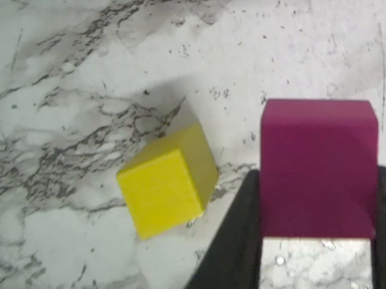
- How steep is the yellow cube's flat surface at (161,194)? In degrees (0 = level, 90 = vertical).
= 1°.
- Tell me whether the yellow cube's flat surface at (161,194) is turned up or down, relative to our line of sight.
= Down.
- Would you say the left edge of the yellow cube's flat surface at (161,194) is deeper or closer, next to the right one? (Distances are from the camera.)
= Deeper.
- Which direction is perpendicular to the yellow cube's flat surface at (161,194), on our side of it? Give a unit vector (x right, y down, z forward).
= (-0.27, 0.40, -0.88)
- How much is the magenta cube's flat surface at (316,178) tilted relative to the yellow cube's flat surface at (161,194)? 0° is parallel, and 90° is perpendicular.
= 2°.
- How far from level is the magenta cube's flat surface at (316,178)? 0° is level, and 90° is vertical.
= 2°.
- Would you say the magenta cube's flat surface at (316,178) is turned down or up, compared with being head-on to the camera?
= Down.
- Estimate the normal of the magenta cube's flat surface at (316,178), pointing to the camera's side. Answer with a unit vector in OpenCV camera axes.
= (-0.30, 0.40, -0.87)
